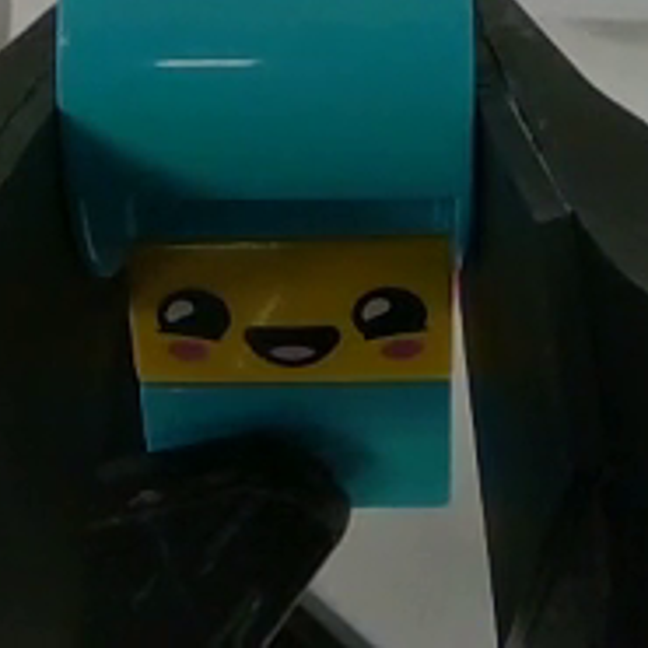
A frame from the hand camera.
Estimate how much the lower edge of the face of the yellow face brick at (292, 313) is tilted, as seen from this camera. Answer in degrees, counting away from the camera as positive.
56
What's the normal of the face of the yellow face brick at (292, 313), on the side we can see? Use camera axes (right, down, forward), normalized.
x=-0.04, y=0.83, z=-0.56
